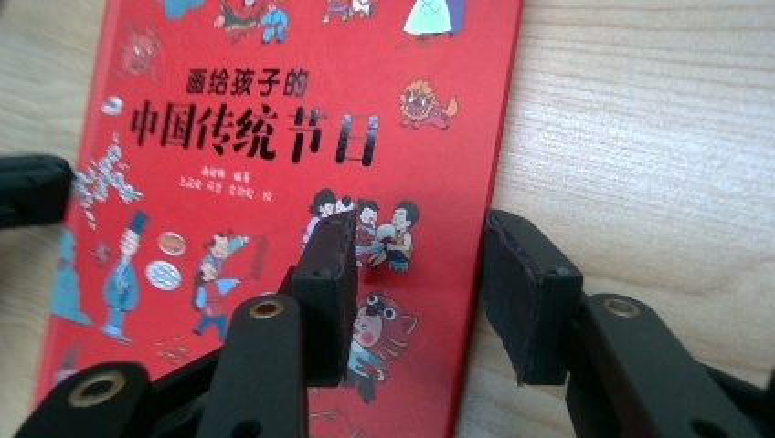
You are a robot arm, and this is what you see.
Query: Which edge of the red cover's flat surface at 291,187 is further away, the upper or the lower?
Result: the upper edge
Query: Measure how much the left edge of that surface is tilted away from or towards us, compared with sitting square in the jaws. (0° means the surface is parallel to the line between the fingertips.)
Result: away from us by 20°
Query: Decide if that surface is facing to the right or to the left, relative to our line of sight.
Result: to the left
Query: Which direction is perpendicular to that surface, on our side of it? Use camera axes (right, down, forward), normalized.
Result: x=-0.34, y=-0.09, z=-0.94
